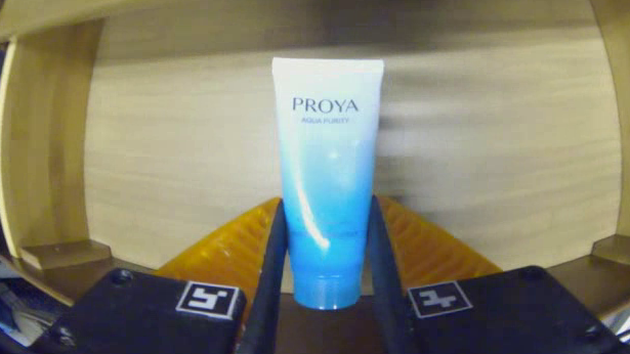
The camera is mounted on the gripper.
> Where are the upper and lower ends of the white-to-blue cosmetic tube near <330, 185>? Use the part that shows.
<337, 58> and <322, 308>
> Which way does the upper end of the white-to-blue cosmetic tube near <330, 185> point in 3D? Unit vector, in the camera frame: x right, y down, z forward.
(0.04, -0.96, -0.27)
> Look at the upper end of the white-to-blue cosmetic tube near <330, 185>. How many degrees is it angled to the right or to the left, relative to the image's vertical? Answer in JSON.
{"direction": "right", "degrees": 3}
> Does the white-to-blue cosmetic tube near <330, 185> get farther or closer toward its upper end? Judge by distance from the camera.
closer
